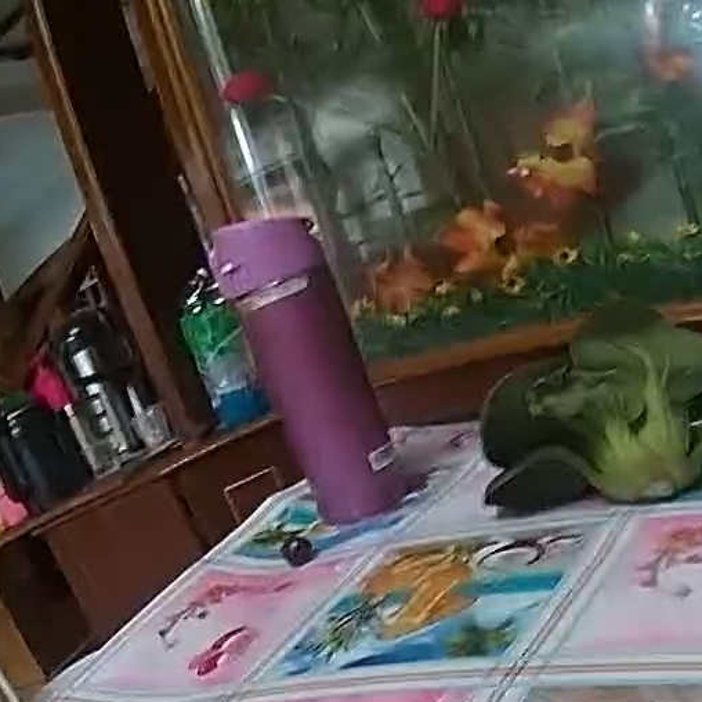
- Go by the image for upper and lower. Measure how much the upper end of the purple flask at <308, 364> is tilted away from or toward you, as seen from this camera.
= toward by 3 deg
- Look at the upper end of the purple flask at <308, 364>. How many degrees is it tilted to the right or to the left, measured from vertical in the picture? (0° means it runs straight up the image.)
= left by 22 deg
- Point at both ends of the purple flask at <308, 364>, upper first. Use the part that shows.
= <250, 214> and <371, 516>
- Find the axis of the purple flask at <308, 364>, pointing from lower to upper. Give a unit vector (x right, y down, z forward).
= (-0.36, -0.93, -0.06)
